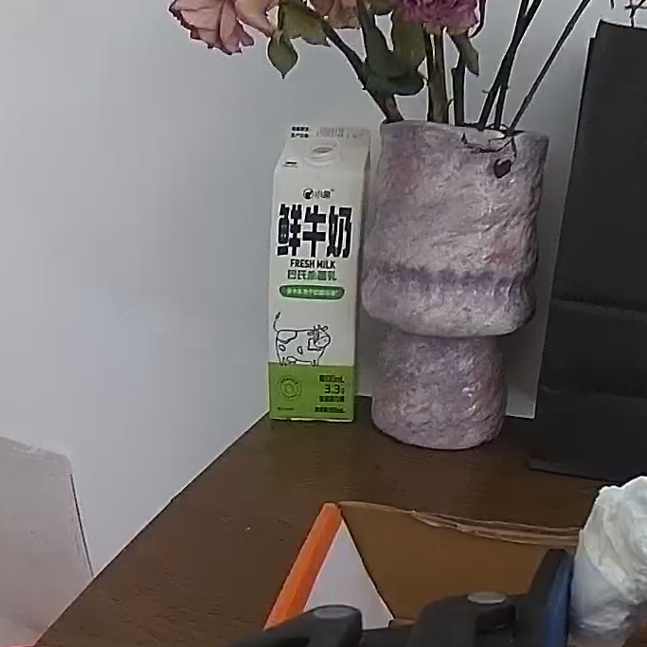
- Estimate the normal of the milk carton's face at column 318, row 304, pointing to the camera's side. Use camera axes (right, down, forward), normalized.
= [-0.14, 0.25, -0.96]
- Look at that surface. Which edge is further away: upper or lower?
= Lower.
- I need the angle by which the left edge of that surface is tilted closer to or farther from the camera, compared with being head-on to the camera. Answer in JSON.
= {"direction": "farther", "degrees": 8}
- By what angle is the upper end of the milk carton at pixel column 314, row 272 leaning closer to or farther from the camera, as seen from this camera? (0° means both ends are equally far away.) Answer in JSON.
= {"direction": "closer", "degrees": 11}
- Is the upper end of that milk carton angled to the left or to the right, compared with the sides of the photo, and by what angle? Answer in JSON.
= {"direction": "right", "degrees": 3}
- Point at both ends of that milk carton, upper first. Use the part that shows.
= column 325, row 126 and column 311, row 420
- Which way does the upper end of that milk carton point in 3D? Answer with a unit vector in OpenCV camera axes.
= [0.02, -0.97, -0.25]
